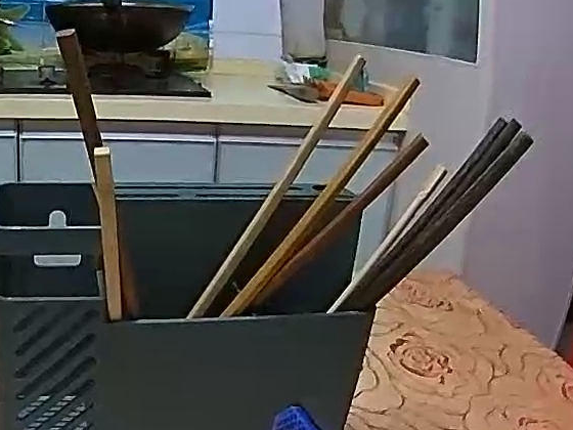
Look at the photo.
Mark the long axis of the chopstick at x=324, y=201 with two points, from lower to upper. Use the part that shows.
x=226, y=320 and x=414, y=77
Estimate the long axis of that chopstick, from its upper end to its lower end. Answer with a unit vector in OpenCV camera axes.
x=-0.63, y=0.77, z=0.08
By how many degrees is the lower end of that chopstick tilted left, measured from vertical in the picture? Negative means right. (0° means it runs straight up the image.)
38
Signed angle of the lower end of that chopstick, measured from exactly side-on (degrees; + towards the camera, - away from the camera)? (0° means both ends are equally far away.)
-2
